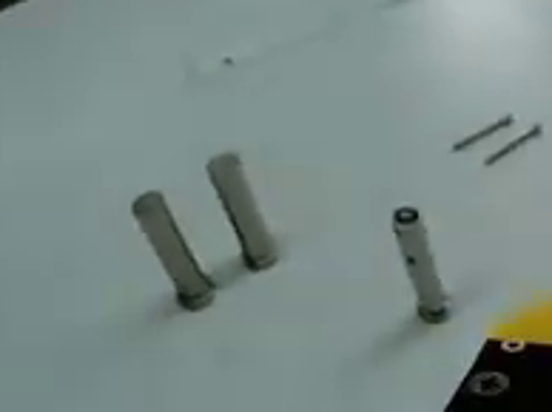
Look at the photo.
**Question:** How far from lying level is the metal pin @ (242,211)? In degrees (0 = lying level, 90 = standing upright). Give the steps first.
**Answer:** Ends: upper (218,154); lower (269,266)
Axis, lower to upper (right, down, forward): x=-0.32, y=-0.77, z=-0.56
Up: x=-0.29, y=-0.75, z=-0.59
Result: 87°

